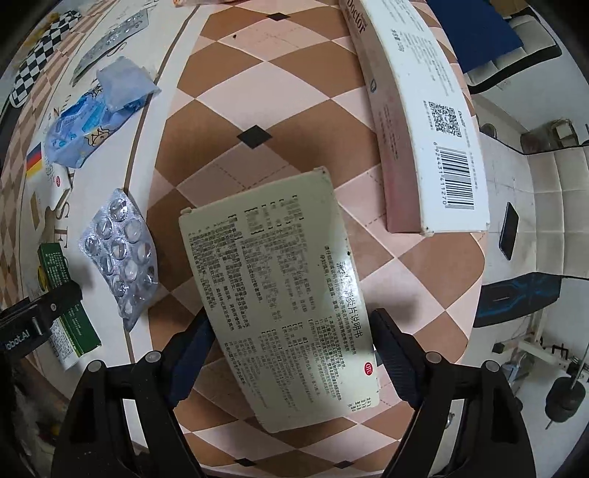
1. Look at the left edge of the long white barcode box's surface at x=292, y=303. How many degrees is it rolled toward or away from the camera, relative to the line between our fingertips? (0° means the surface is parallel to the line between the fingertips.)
toward by 1 degree
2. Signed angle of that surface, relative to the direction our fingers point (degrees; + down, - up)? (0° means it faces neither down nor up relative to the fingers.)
-13
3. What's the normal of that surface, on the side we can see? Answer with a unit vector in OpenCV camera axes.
(0.03, -0.01, -1.00)
